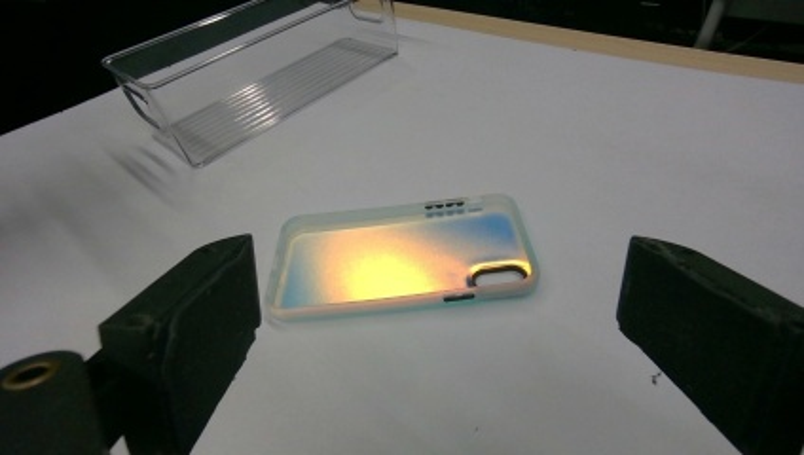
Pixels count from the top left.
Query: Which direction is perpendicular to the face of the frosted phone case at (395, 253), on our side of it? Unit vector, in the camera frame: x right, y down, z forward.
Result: x=-0.12, y=-0.70, z=-0.70
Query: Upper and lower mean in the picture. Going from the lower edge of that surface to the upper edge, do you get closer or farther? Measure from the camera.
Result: Farther.
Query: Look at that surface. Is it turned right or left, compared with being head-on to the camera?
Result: Left.
